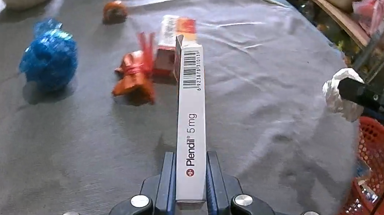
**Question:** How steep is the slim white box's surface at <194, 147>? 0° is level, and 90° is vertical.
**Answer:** 9°

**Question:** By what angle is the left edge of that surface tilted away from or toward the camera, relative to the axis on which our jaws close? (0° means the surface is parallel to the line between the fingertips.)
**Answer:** away by 1°

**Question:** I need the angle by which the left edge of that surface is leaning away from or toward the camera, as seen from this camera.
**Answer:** toward by 2°

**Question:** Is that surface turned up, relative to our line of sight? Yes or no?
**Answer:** yes

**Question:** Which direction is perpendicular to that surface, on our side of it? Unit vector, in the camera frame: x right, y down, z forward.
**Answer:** [0.02, -0.55, -0.84]

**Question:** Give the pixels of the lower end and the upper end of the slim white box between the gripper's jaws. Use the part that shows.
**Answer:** <190, 202> and <193, 35>

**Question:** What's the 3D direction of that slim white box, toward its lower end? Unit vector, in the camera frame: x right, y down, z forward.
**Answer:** [-0.01, 0.84, -0.54]

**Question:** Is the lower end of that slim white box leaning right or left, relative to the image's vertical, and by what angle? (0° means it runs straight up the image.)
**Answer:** left by 1°

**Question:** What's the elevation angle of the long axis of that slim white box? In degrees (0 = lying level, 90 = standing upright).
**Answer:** 4°

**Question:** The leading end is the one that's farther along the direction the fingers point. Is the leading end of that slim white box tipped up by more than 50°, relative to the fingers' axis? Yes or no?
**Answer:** no

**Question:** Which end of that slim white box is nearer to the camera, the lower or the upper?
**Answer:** lower

